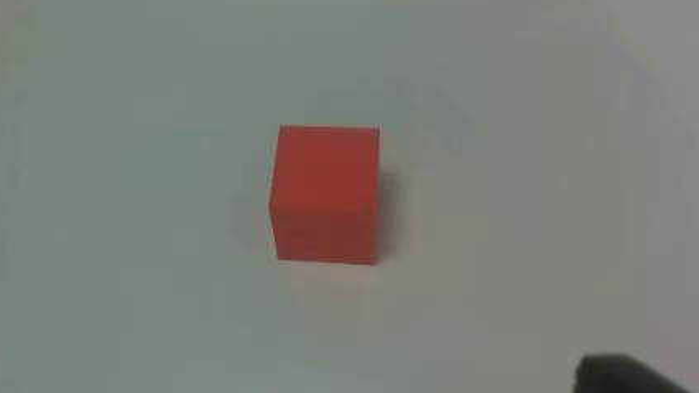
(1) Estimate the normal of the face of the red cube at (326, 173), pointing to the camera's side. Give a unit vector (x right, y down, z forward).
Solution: x=-0.04, y=-0.57, z=-0.82
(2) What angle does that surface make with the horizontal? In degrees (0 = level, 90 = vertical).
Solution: 2 degrees
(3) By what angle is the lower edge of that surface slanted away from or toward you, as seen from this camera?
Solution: 36 degrees toward
